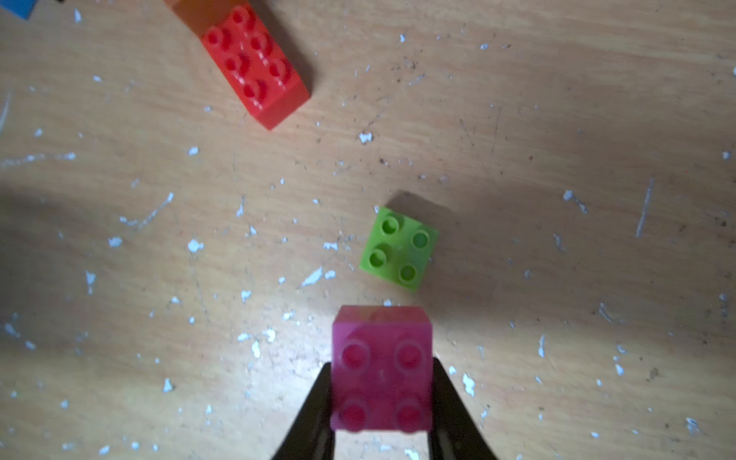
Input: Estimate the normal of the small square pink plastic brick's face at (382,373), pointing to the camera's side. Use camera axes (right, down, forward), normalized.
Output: [0.00, -0.03, -1.00]
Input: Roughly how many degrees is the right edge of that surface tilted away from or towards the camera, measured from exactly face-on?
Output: Away from the camera by 3°
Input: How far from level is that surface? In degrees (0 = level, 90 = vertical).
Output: 3°
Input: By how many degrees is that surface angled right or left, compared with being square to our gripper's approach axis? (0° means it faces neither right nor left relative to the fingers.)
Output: Right by 1°
